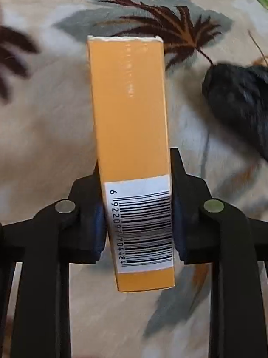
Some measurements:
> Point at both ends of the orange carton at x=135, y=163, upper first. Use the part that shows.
x=126, y=33 and x=146, y=291
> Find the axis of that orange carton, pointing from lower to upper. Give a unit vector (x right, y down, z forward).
x=-0.07, y=-0.93, z=-0.35
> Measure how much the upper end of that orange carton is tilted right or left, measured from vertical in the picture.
Left by 5 degrees.
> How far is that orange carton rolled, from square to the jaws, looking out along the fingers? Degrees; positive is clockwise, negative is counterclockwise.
-5
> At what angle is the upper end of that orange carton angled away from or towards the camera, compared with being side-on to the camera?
Towards by 23 degrees.
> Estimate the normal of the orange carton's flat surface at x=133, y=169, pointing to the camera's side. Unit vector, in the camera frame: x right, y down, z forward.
x=0.14, y=0.34, z=-0.93
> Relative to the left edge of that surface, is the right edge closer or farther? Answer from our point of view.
Farther.
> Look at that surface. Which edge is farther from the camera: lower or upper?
Lower.
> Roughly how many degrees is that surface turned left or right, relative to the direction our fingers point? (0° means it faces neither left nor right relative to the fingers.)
Right by 9 degrees.
